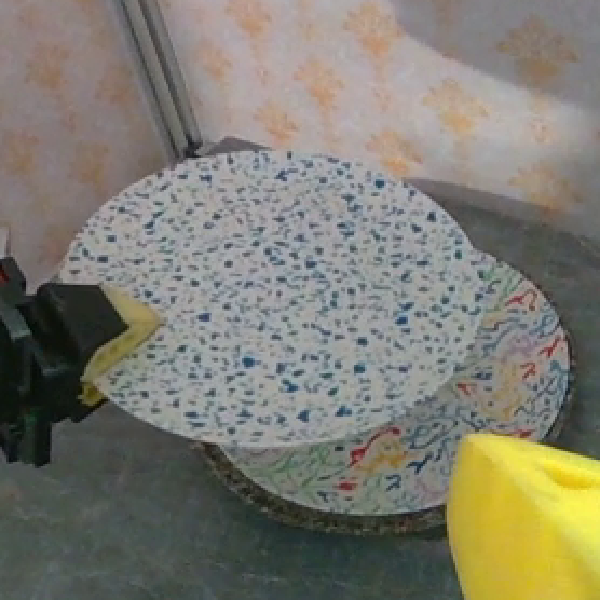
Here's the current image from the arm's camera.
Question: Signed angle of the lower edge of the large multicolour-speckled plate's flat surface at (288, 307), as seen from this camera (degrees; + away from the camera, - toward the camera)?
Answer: -44

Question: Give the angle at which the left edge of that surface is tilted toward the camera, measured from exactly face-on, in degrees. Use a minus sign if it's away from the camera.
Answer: -1

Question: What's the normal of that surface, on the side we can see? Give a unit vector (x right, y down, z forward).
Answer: x=0.00, y=-0.70, z=-0.71

